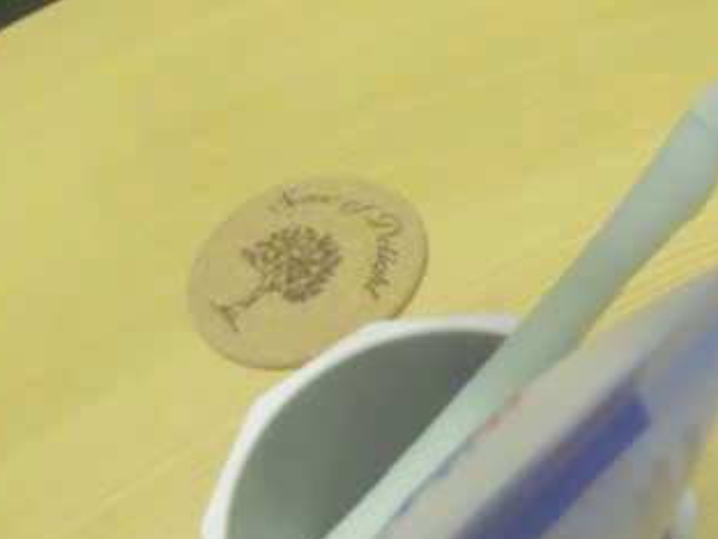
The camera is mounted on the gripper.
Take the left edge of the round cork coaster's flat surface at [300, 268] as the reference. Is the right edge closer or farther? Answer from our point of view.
closer
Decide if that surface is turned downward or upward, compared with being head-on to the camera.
upward
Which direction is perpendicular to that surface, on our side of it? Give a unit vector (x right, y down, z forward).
[-0.23, -0.59, -0.77]
